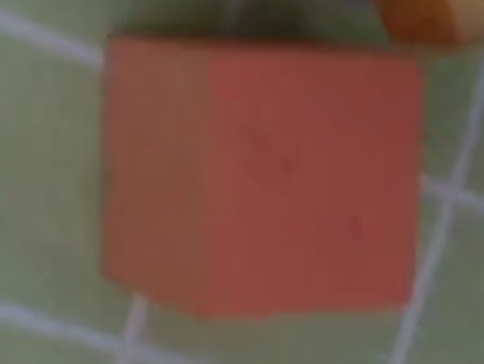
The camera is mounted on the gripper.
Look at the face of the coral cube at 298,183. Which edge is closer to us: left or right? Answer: Left.
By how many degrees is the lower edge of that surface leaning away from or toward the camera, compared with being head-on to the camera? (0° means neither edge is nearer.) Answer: Away by 6 degrees.
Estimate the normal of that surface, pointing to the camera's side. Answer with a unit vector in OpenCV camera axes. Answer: (0.48, 0.09, -0.87)
